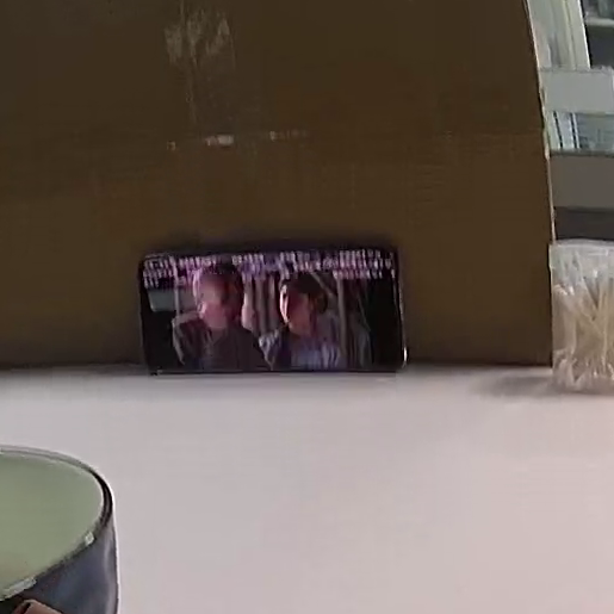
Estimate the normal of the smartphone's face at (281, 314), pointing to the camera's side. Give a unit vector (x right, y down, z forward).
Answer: (-0.11, -0.06, -0.99)
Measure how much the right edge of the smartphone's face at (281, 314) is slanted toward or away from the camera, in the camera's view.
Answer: toward the camera by 8°
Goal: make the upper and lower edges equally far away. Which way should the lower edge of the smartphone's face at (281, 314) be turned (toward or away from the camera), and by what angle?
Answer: turn it away from the camera by 3°
